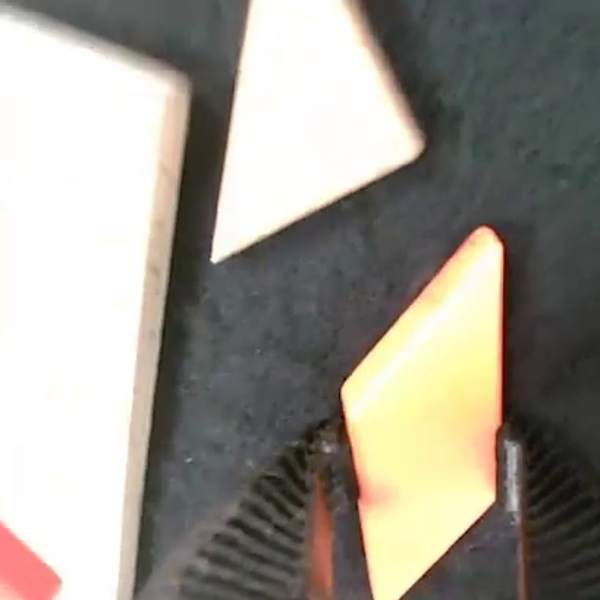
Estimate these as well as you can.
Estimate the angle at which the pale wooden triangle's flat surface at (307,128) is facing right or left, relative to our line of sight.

14° left

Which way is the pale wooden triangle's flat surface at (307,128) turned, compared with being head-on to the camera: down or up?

Down

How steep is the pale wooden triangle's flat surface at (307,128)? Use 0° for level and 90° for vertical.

1°

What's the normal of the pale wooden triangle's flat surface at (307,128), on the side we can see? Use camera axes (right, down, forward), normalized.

x=-0.24, y=0.42, z=-0.87

